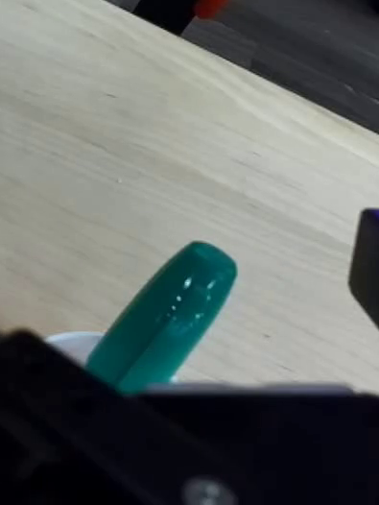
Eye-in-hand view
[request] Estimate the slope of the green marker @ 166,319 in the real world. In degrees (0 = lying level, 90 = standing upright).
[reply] 38 deg
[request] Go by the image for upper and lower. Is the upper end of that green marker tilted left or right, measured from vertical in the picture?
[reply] right
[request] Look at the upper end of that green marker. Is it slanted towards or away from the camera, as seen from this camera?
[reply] towards
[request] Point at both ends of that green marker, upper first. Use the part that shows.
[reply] 219,248 and 112,391
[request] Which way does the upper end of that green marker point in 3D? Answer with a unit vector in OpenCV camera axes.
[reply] [0.57, -0.79, -0.22]
